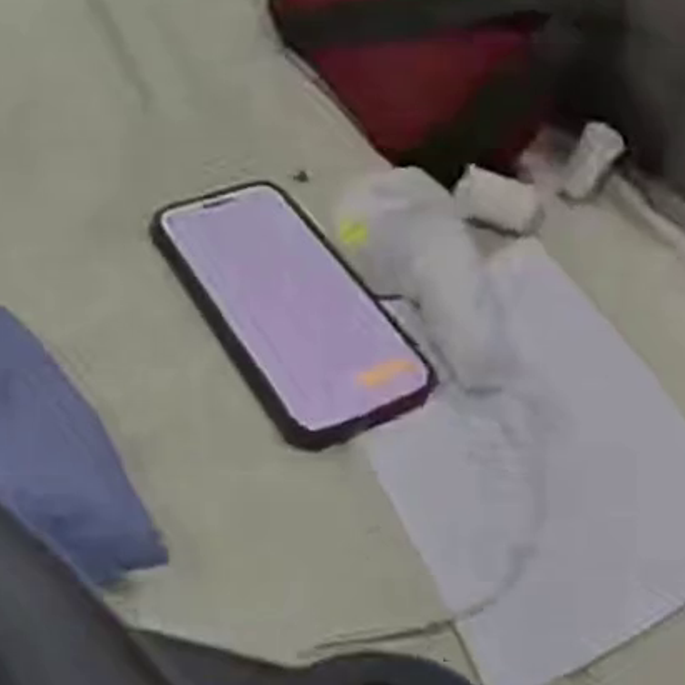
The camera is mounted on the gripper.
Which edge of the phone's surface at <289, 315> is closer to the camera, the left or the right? left
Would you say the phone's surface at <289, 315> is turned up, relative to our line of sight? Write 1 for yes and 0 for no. 1
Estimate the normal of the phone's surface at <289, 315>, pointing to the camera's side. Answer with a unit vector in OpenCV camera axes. (0.23, -0.69, -0.69)
